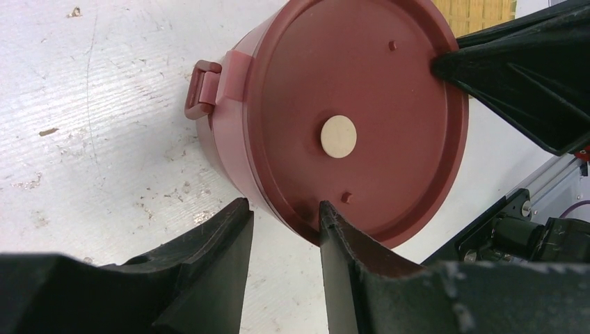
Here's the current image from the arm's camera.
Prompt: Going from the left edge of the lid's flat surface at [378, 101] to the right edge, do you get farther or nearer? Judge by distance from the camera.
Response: Farther.

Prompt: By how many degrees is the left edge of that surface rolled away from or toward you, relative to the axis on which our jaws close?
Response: 28 deg toward me.

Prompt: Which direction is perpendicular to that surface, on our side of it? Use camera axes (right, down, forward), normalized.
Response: (0.46, 0.09, -0.88)

